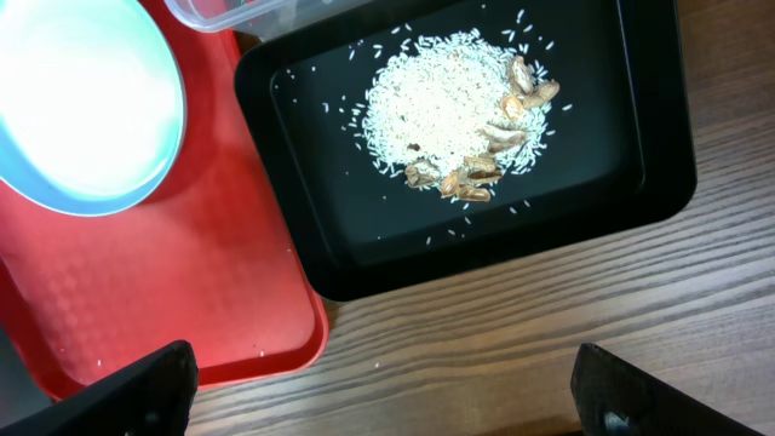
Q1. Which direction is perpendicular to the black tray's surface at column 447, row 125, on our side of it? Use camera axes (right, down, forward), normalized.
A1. (-0.08, 0.27, -0.96)

